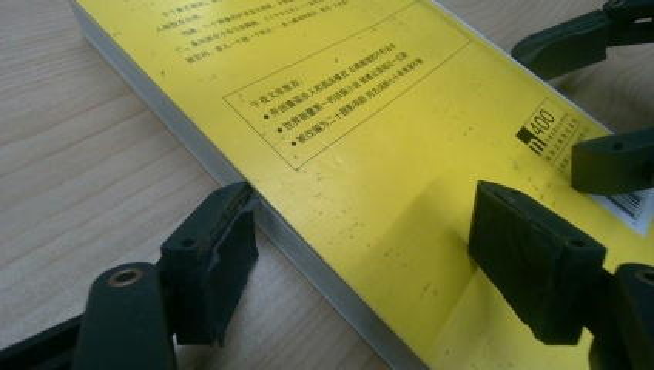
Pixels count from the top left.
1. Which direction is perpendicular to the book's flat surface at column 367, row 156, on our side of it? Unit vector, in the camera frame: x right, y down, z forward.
(0.24, -0.48, -0.85)
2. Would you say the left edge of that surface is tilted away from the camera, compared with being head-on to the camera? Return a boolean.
false
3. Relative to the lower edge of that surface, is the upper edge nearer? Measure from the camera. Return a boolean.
false
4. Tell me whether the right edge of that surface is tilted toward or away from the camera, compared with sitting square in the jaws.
away
